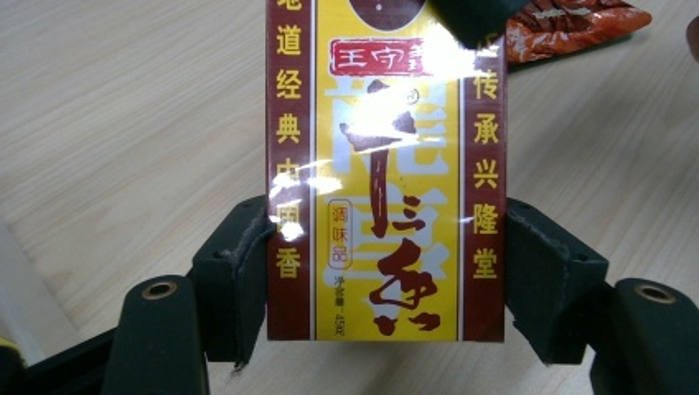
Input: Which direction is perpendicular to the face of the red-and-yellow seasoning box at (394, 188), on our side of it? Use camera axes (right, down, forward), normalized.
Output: x=-0.05, y=-0.06, z=-1.00
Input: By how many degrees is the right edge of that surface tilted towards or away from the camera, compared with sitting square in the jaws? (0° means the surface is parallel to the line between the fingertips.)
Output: Towards by 3°
